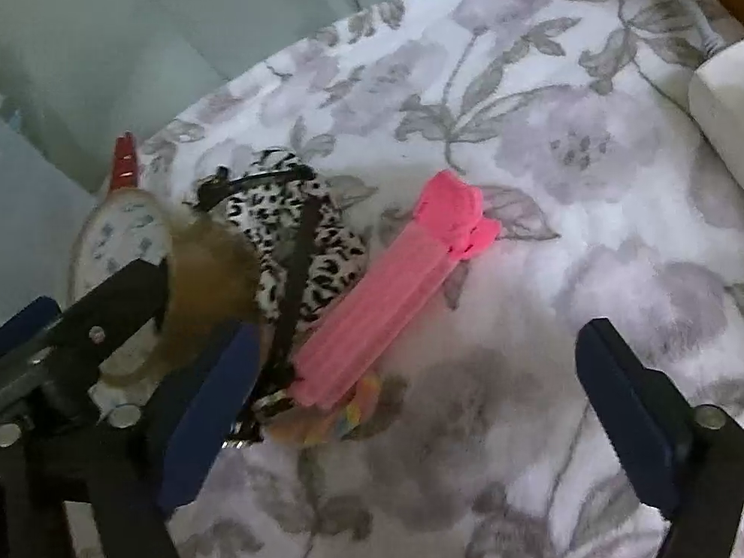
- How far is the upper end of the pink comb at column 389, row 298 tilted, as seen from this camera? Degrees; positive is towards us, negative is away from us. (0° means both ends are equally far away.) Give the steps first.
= Ends: upper column 481, row 190; lower column 295, row 403
Axis, lower to upper (right, down, forward): x=0.66, y=-0.75, z=-0.03
Result: 2
